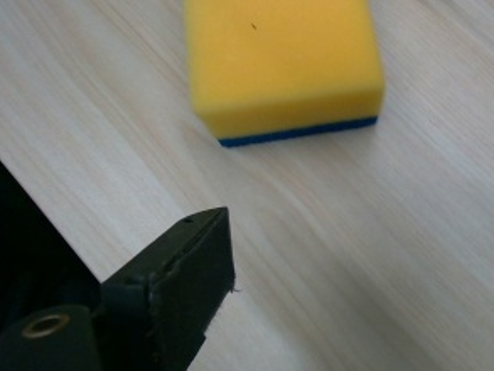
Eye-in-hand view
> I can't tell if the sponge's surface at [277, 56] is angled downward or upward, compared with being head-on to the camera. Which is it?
Up.
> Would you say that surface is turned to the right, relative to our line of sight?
Nope.
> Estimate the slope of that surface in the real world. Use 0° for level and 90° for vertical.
2°.
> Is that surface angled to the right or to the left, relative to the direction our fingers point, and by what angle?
Right by 1°.
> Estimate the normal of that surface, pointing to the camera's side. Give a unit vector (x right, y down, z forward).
[-0.24, -0.23, -0.94]
